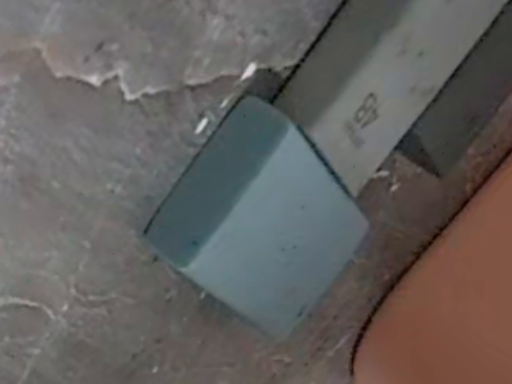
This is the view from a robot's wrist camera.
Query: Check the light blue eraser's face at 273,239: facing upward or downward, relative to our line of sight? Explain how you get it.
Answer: Normal (right, down, forward): x=0.74, y=0.49, z=-0.47
Result: Downward
